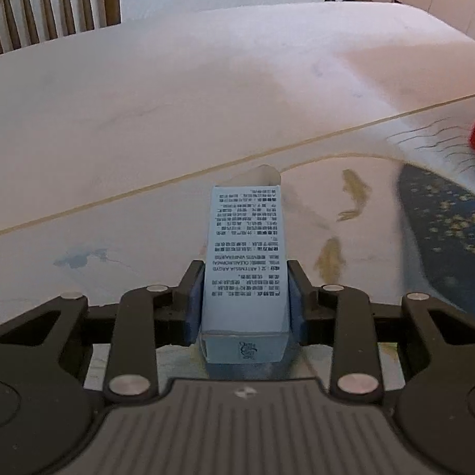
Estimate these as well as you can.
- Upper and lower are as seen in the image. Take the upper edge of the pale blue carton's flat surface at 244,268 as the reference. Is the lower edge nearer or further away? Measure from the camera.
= Nearer.
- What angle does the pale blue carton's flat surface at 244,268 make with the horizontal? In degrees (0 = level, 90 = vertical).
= 5°.
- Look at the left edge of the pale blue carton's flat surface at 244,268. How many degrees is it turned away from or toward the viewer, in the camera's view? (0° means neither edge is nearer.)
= Away from the viewer by 3°.
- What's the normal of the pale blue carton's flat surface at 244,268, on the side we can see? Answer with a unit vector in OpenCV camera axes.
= [-0.06, -0.53, -0.85]
